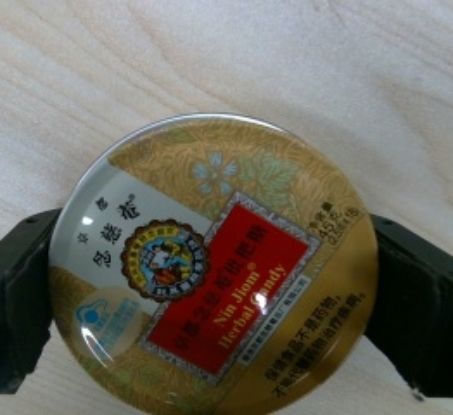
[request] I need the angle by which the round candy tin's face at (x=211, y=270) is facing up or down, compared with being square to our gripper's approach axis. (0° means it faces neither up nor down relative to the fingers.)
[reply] 6° up
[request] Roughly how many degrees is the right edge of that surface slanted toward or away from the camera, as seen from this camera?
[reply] 7° away from the camera
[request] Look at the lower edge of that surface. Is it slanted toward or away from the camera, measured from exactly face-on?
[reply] away from the camera
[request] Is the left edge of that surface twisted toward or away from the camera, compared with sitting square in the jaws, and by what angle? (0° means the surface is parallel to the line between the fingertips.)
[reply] 0°
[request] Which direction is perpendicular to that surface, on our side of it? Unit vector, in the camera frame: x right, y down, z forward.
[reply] x=0.15, y=0.21, z=-0.97
